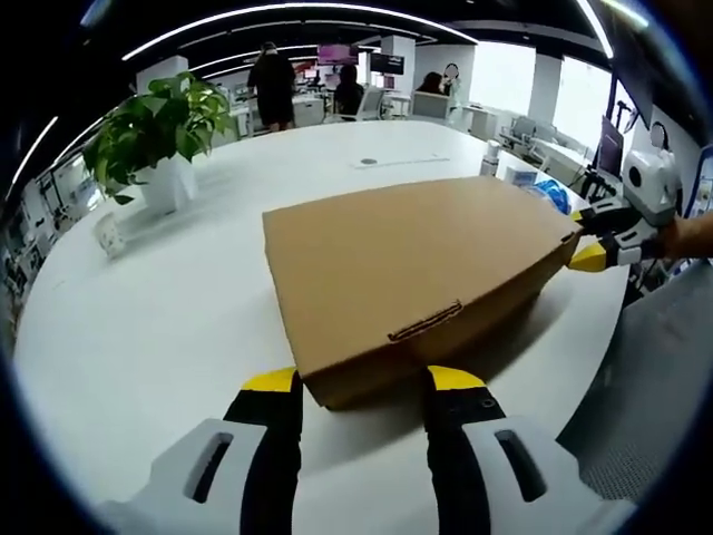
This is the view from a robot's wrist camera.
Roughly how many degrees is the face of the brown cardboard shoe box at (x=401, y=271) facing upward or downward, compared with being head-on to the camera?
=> up by 47°
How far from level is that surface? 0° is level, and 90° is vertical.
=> 3°
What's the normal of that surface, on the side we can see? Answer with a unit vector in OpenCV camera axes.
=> x=-0.03, y=-0.74, z=-0.67
